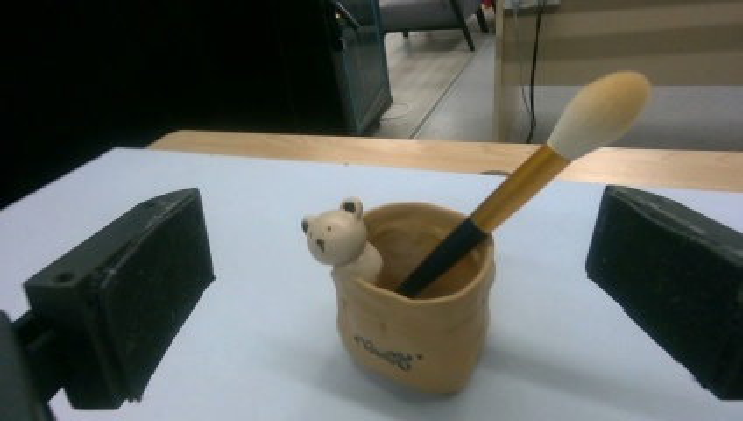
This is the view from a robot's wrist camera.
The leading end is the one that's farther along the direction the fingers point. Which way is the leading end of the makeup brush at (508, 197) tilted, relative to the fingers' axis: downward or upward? Downward
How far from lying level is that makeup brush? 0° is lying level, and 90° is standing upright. 47°
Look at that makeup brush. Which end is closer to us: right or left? The right end
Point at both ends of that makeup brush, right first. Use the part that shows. (642, 77) and (399, 295)
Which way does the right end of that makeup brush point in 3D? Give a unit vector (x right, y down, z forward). [0.54, -0.64, -0.54]
